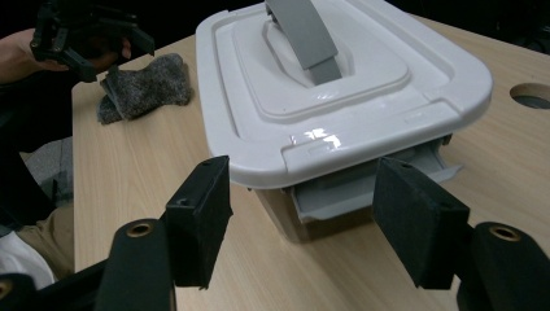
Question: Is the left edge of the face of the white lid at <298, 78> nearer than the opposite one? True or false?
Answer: False

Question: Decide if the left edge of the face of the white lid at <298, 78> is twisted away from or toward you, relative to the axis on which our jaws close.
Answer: Away

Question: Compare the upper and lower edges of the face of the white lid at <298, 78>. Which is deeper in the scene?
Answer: Upper

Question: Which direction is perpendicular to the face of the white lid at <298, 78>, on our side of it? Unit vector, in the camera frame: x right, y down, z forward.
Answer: (-0.16, -0.67, -0.72)

